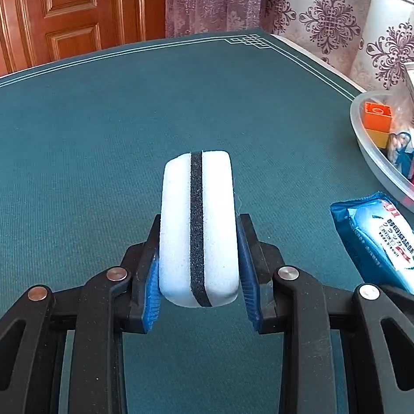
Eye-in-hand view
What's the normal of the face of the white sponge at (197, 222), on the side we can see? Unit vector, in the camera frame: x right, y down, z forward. [-0.06, -0.43, -0.90]
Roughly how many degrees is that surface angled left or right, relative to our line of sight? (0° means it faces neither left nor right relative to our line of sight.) 5° left.
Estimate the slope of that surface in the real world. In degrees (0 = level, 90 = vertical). 12°.
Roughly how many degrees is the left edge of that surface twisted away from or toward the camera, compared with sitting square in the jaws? 4° away from the camera.
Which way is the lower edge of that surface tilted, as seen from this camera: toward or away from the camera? Toward the camera.
